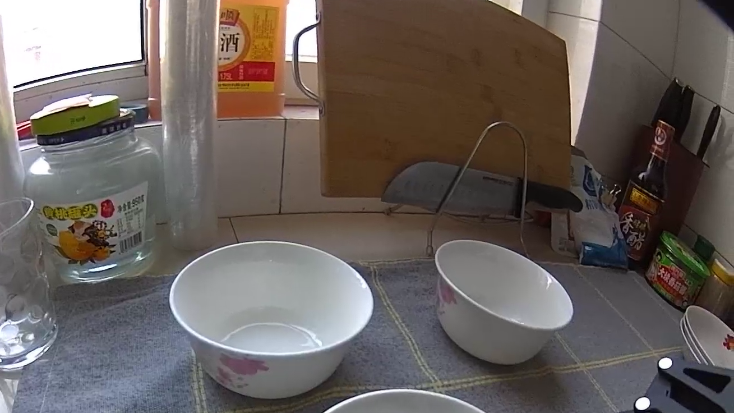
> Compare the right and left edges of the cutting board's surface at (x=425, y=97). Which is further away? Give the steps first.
Normal (right, down, forward): x=0.48, y=0.07, z=-0.87
Result: the right edge
